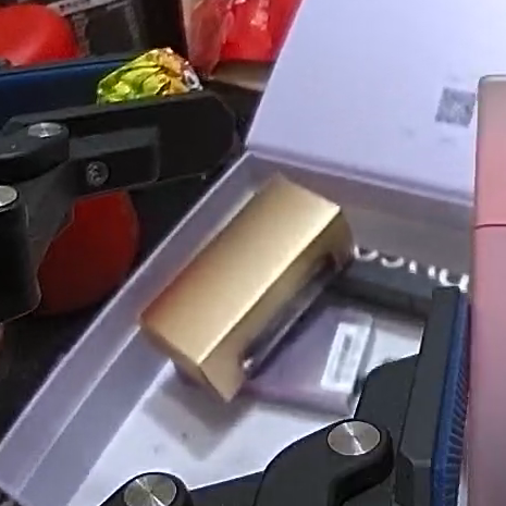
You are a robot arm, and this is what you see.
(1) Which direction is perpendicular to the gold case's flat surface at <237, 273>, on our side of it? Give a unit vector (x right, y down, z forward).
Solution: (-0.29, -0.59, -0.75)
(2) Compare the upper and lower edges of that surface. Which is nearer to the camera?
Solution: lower
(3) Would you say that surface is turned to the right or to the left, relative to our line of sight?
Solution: left
